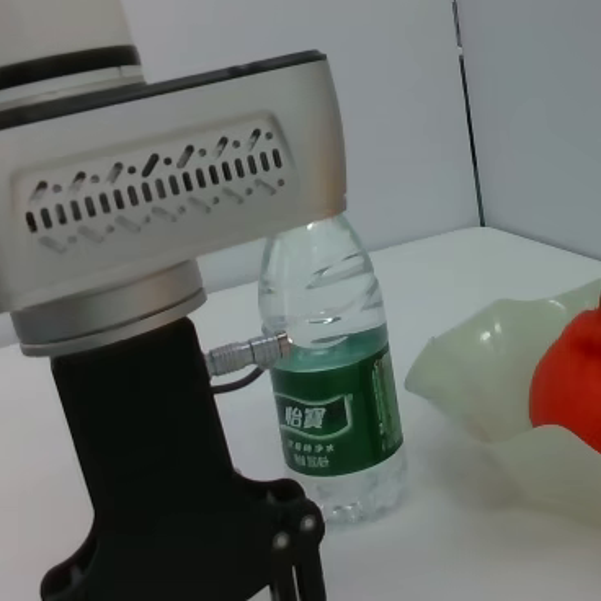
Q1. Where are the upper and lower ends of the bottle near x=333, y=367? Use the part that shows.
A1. x=308, y=220 and x=360, y=523

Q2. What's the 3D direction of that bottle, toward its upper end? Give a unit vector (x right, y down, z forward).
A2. [-0.18, -0.96, -0.21]

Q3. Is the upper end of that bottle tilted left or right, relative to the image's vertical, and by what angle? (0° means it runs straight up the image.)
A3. left by 10 deg

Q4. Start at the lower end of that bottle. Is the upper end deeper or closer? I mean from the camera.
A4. closer

